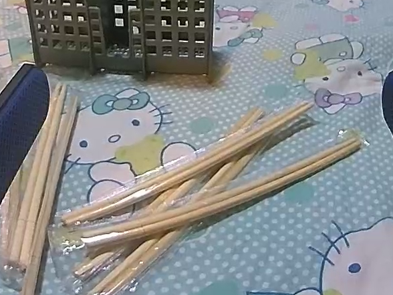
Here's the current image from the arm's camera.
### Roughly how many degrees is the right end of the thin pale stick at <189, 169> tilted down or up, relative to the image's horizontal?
Up by 26 deg.

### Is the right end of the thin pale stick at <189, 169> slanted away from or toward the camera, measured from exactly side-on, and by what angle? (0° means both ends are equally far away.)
Away by 22 deg.

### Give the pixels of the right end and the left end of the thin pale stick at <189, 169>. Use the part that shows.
<311, 102> and <62, 223>

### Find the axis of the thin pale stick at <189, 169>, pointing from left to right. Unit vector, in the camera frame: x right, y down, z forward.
[0.83, -0.42, 0.37]

